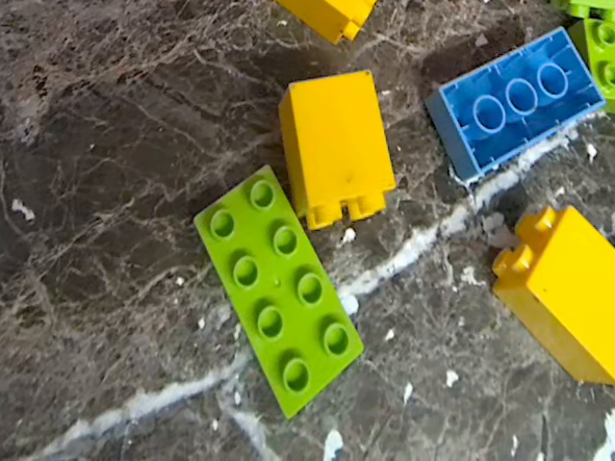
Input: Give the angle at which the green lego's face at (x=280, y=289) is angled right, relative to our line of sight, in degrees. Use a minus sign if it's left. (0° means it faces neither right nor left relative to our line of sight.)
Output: 6
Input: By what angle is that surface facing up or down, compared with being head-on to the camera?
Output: up by 1°
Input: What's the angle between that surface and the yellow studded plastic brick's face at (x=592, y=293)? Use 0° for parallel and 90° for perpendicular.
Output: 2°
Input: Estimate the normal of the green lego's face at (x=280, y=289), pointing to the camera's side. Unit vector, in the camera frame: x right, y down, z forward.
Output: x=0.13, y=-0.07, z=-0.99
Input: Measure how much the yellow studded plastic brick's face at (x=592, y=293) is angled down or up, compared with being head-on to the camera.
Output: up by 6°
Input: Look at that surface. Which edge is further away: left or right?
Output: right
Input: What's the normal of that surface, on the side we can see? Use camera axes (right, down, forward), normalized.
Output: x=0.16, y=-0.11, z=-0.98
